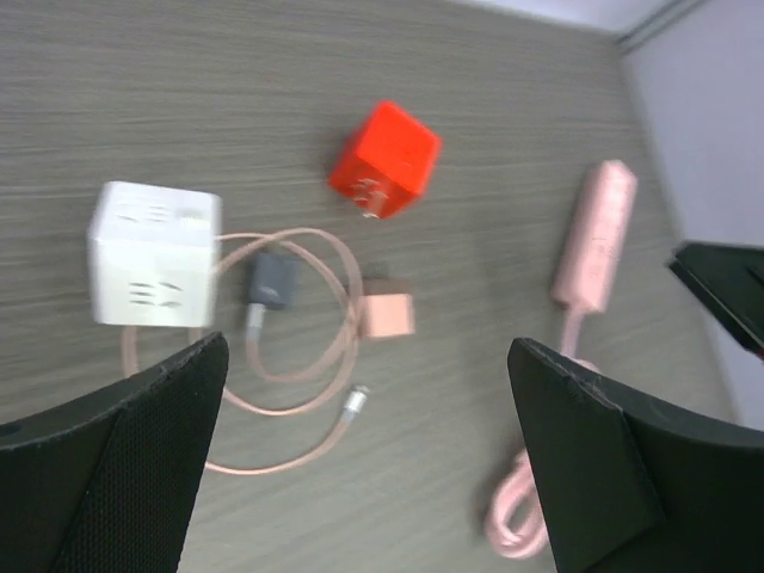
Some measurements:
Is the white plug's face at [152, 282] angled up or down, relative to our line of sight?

Down.

